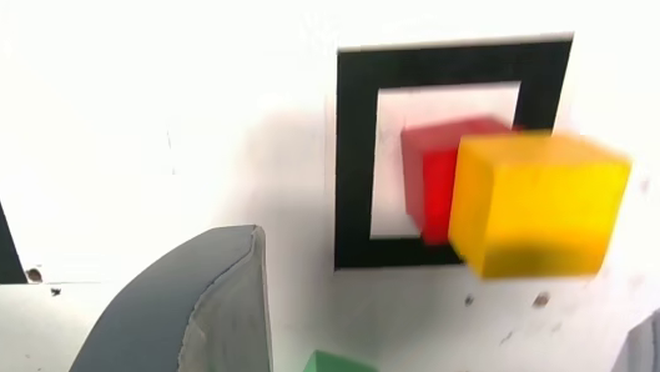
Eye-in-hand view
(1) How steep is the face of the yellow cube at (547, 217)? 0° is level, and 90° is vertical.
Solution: 1 degree
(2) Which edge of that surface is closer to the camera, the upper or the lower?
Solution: upper
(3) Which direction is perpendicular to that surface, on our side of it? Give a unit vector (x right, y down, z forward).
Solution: [0.07, 0.32, -0.95]
